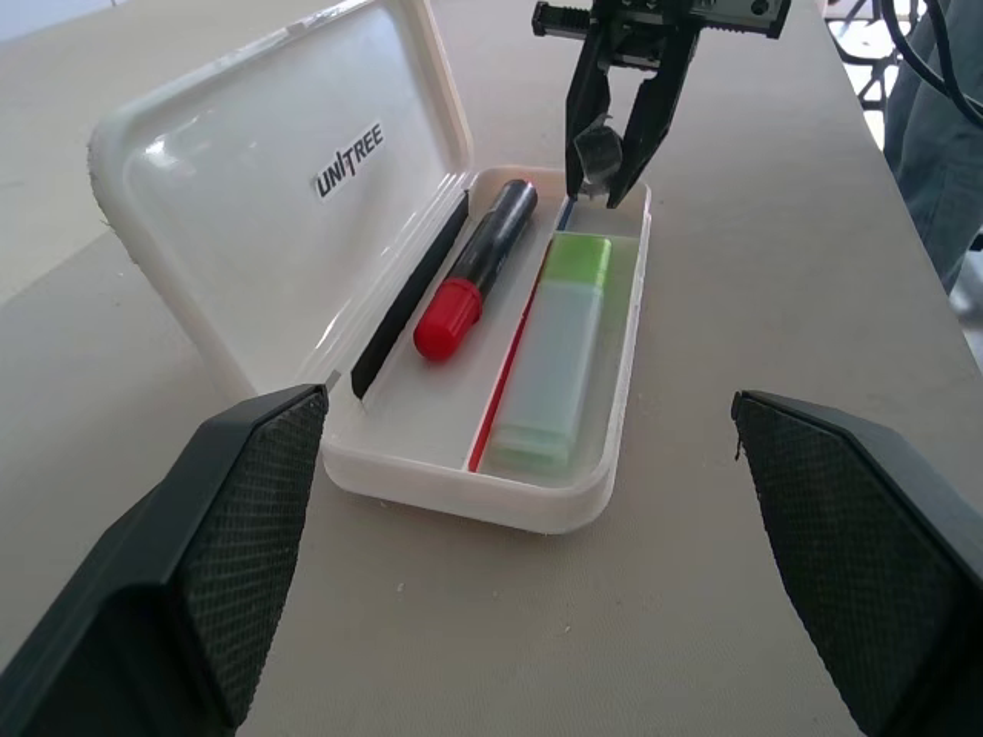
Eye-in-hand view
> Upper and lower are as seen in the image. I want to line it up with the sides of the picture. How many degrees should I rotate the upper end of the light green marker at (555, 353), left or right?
turn it 16° left
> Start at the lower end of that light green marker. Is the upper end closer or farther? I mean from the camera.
farther
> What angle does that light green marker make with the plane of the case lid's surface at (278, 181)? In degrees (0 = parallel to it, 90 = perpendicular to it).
2°
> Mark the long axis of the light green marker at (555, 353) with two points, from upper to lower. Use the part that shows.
(588, 234) and (522, 470)
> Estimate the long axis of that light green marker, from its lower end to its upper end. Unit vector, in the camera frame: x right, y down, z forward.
x=0.26, y=-0.70, z=0.67
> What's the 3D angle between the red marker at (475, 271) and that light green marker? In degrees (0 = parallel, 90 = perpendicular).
4°
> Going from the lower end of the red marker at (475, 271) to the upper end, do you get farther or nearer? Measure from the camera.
farther
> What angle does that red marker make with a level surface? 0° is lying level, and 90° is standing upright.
1°
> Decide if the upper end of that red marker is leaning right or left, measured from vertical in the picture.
right
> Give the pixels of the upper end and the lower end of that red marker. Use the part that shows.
(528, 181) and (424, 357)
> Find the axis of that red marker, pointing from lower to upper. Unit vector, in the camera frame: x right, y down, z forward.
x=0.30, y=-0.65, z=0.70
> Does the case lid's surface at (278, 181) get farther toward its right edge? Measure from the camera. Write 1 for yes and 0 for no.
1
